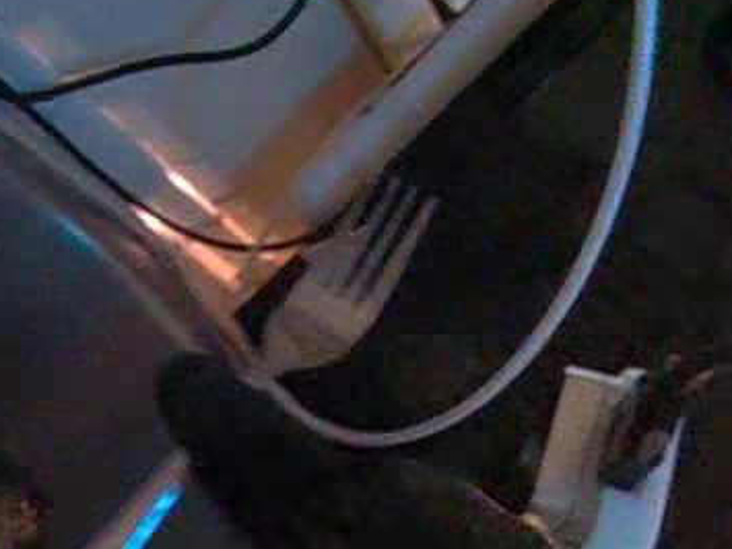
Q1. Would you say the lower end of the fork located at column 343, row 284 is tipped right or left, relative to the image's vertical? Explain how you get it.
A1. Ends: lower column 279, row 378; upper column 411, row 184
Result: Left.

